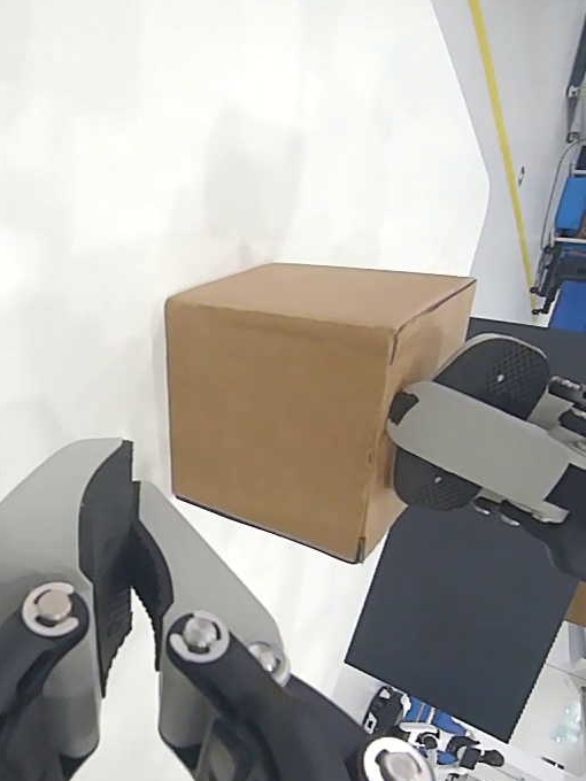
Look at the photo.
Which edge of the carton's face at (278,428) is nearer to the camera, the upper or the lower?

the upper edge

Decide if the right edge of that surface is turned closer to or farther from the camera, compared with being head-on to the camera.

closer to the camera

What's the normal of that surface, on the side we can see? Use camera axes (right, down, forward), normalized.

(-0.42, 0.29, -0.86)

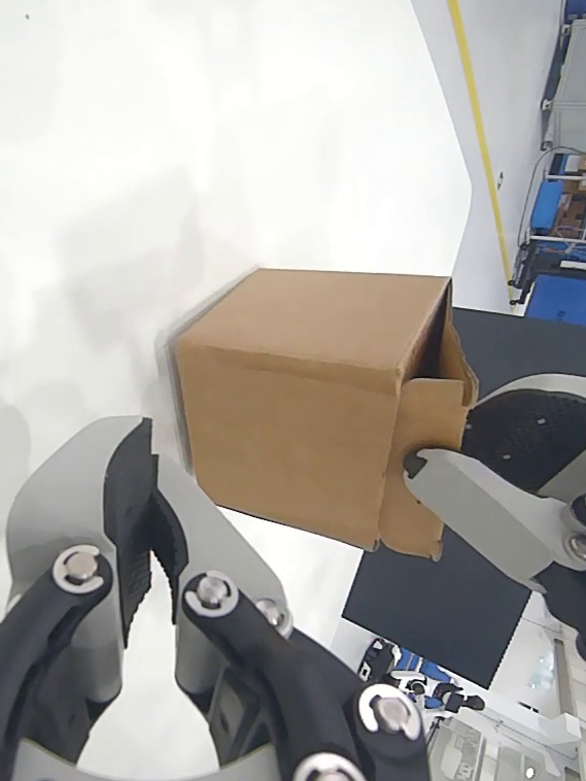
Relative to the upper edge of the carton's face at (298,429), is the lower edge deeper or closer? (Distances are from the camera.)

deeper

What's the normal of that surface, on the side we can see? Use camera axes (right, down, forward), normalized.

(-0.31, 0.47, -0.82)

